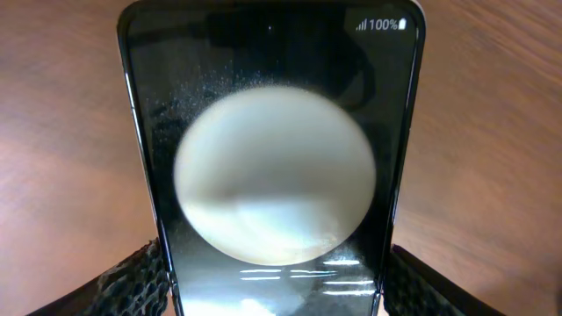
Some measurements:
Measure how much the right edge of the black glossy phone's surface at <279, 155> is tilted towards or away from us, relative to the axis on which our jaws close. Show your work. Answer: Normal (right, down, forward): (-0.01, 0.34, -0.94)
Line between the fingertips: (1.00, 0.01, 0.00)
Result: 0°.
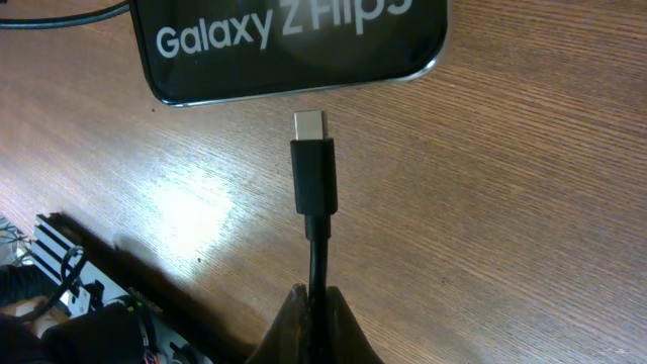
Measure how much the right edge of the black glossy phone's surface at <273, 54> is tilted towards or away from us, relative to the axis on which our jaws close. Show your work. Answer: Normal (right, down, forward): (-0.26, 0.27, -0.93)
Line between the fingertips: (1.00, 0.01, 0.00)
Result: Towards by 15°.
